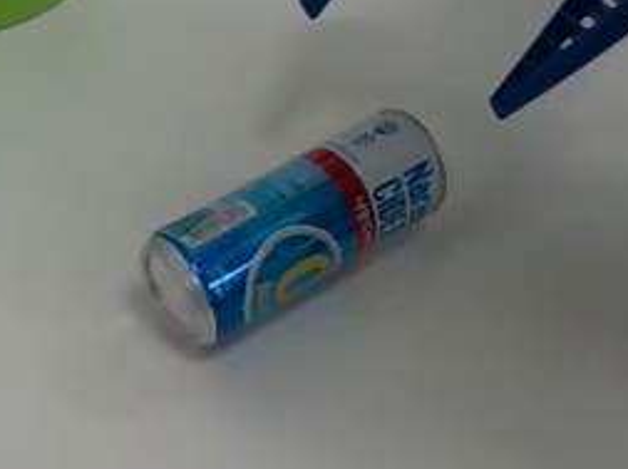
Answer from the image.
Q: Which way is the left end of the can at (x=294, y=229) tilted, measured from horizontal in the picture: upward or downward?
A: down
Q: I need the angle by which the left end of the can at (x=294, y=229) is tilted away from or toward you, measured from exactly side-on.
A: toward by 27°
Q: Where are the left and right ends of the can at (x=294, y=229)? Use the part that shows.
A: (x=159, y=309) and (x=435, y=145)
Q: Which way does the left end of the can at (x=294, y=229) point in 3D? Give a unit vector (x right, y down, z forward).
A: x=-0.77, y=0.45, z=-0.46
